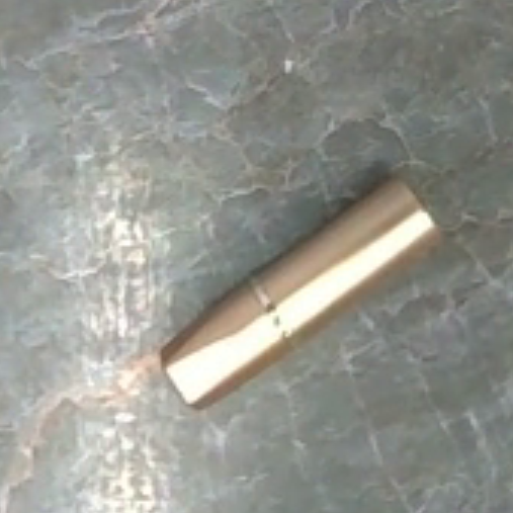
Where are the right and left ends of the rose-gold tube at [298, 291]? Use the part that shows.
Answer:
[419, 199] and [172, 385]
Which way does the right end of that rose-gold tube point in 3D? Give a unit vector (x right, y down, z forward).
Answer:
[0.81, -0.58, -0.08]
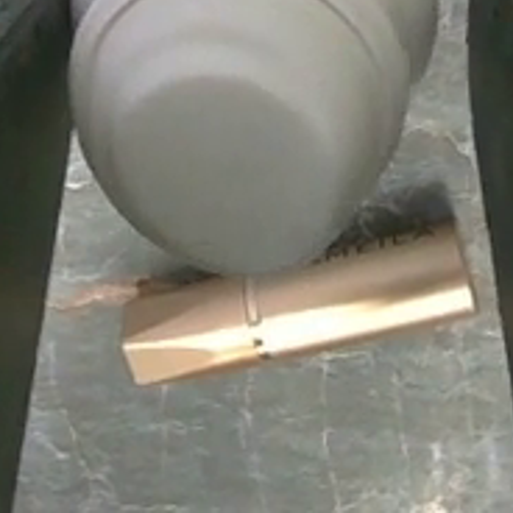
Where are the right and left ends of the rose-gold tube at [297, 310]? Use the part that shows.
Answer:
[470, 270] and [121, 350]
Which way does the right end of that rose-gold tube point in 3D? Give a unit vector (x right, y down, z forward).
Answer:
[0.95, -0.21, -0.24]
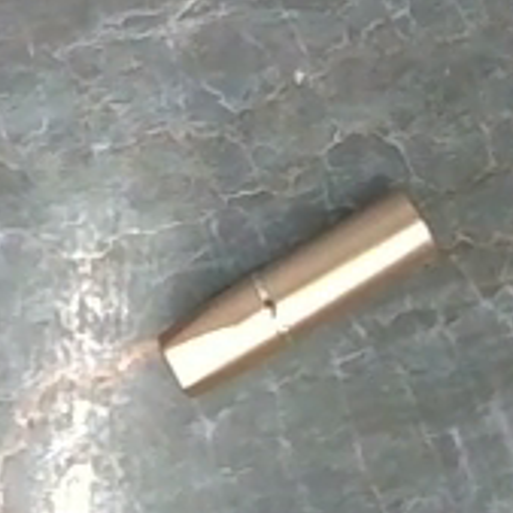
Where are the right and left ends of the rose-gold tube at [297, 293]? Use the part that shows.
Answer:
[422, 217] and [170, 369]
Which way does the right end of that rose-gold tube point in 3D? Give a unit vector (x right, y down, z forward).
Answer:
[0.87, -0.50, -0.02]
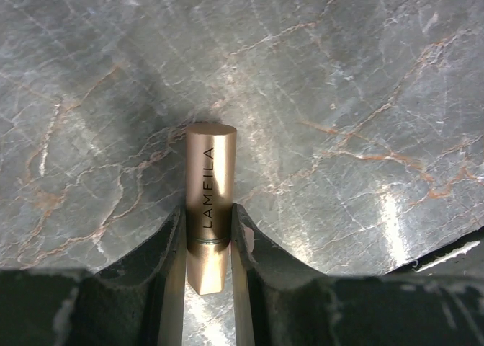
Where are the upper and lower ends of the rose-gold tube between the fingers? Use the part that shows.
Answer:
[211, 123] and [207, 294]
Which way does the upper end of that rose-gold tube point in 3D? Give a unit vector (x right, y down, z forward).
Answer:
[0.06, -0.94, -0.32]
